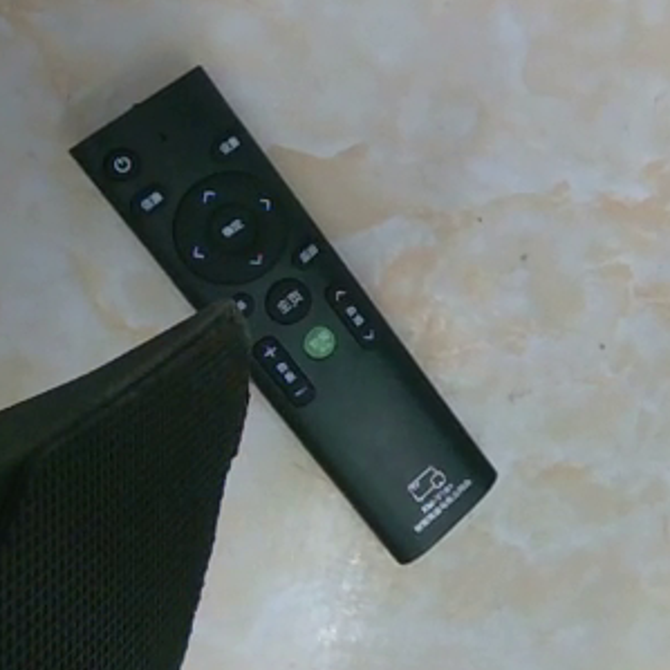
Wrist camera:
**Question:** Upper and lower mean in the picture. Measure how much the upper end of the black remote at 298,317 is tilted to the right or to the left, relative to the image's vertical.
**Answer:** 36° to the left

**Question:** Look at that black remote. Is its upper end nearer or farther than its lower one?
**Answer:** nearer

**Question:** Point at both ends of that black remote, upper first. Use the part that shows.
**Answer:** 141,101 and 452,528

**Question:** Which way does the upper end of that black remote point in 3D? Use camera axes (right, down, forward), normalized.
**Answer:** [-0.56, -0.78, -0.29]

